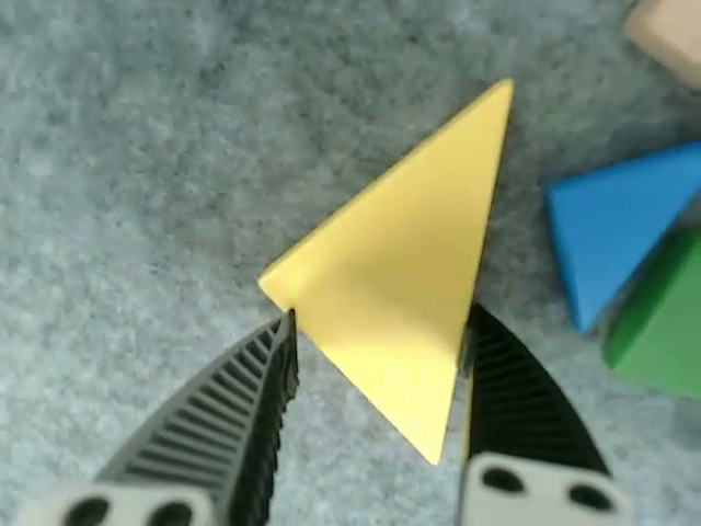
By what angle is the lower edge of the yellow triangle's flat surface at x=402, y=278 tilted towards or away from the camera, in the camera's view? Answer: away by 24 degrees
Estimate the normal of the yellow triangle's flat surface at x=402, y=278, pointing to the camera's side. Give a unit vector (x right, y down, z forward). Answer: (-0.06, 0.37, -0.93)
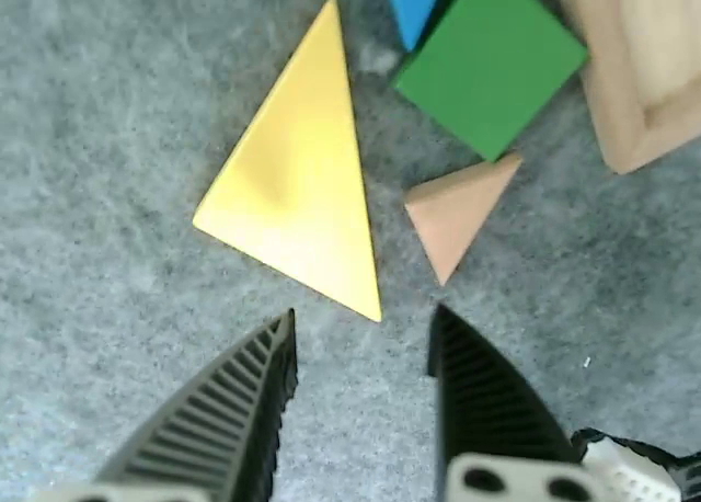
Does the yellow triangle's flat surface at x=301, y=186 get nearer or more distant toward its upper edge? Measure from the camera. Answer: nearer
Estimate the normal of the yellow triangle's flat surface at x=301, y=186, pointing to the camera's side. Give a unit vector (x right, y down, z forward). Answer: (0.14, 0.48, -0.87)
